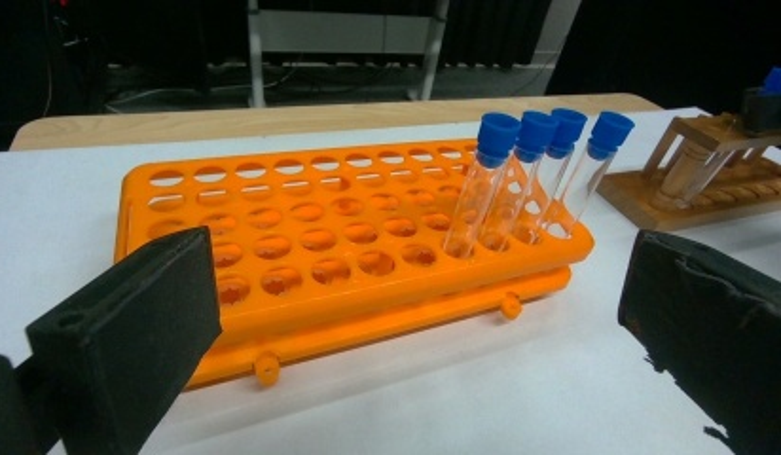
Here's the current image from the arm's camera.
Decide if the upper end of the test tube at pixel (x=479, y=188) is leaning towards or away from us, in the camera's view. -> towards
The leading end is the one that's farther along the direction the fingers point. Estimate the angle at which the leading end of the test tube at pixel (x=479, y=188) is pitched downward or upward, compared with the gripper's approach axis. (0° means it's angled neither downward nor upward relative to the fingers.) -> 65° down
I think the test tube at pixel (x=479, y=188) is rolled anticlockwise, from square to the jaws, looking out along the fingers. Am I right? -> no
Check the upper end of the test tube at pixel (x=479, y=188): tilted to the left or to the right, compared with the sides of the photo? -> right
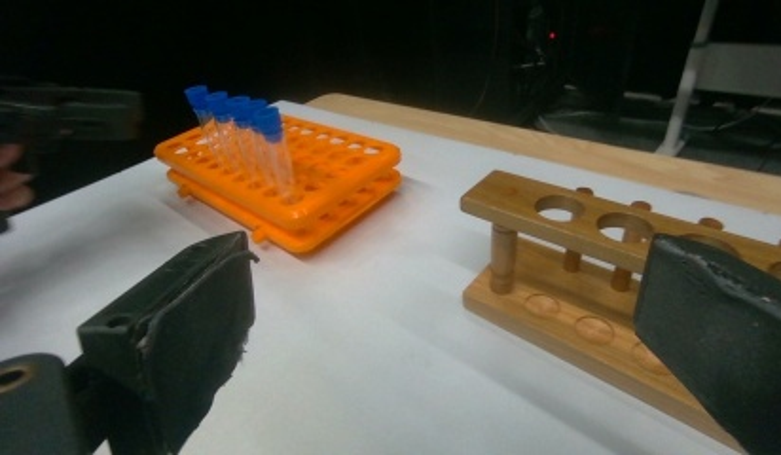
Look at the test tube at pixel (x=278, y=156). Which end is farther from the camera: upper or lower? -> lower
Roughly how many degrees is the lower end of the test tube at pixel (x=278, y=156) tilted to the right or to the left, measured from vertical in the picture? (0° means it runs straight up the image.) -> 15° right
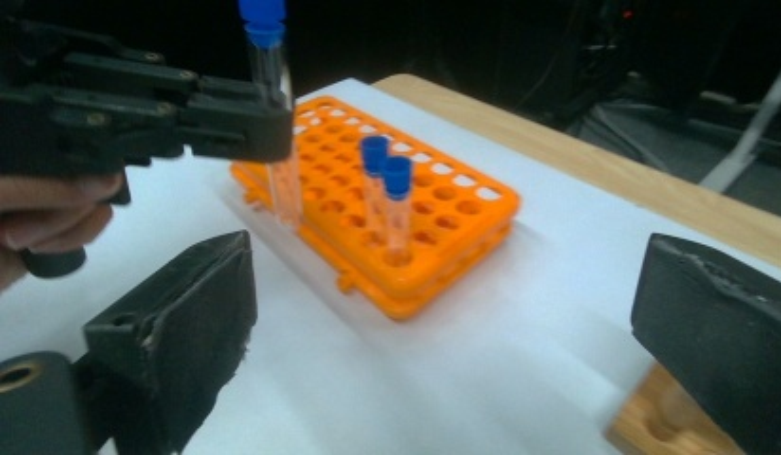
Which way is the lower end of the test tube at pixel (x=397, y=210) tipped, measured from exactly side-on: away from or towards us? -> away
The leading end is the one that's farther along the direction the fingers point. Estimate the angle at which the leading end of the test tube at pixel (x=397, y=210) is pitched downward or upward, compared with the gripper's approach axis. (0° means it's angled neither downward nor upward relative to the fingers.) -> 62° down
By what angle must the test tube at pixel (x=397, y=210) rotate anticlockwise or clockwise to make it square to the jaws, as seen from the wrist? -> turn it 1° clockwise
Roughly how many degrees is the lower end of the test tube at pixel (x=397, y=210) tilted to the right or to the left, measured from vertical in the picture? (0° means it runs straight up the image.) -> 1° right
